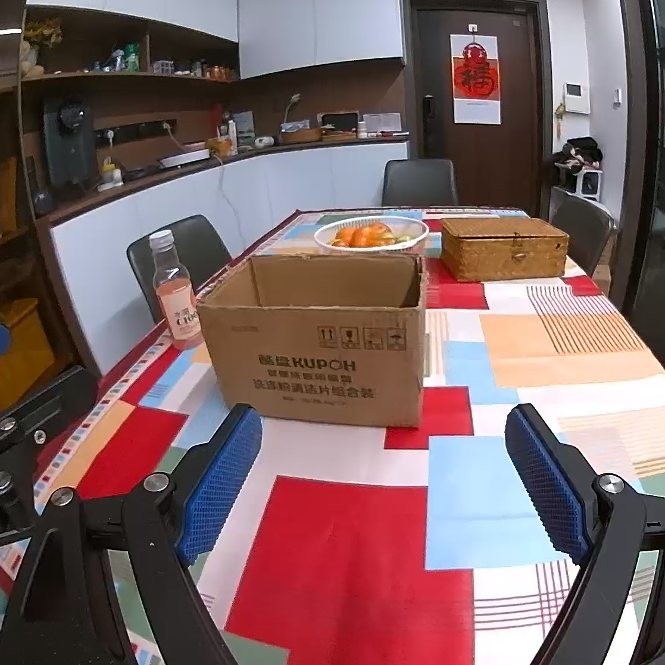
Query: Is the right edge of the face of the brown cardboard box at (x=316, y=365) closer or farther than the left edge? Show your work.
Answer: Normal (right, down, forward): x=-0.24, y=0.54, z=-0.80
Result: closer
